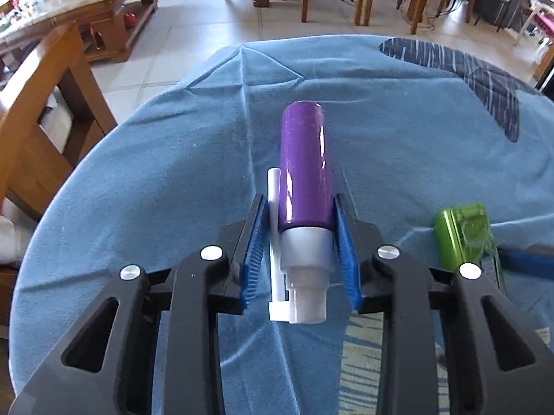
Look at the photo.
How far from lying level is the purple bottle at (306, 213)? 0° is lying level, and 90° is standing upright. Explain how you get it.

Ends: lower (308, 323); upper (303, 101)
Axis, upper to lower (right, down, forward): (-0.04, 0.89, -0.46)
Up: (0.03, -0.40, -0.91)
Result: 4 deg

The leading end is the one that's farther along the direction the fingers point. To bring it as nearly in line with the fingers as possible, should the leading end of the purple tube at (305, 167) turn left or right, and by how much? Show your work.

Ends: upper (302, 101); lower (308, 232)
Axis, lower to upper (right, down, forward): (0.02, -0.88, 0.47)
Fingers: (0.07, -0.50, 0.86)
Result: Turn it right by 2 deg

